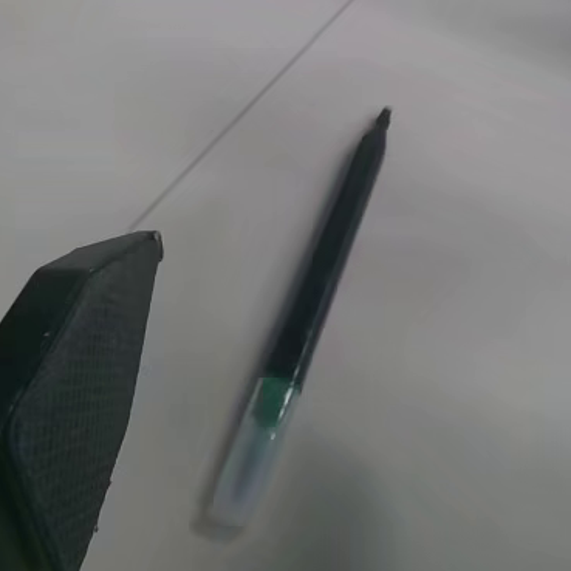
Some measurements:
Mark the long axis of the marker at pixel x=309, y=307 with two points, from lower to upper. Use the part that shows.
x=224, y=526 and x=387, y=108
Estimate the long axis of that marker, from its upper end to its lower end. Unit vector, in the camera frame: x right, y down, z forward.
(-0.35, 0.83, -0.44)
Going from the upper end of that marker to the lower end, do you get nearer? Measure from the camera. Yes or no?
yes
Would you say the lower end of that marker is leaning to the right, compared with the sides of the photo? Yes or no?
no
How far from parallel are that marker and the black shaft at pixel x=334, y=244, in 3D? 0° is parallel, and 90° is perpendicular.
2 degrees
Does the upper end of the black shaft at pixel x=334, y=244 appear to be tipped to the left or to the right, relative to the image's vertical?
right
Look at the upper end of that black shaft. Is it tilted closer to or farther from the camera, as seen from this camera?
farther
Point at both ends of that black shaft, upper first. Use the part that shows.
x=389, y=109 and x=279, y=381
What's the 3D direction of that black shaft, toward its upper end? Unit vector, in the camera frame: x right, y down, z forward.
(0.36, -0.81, 0.47)
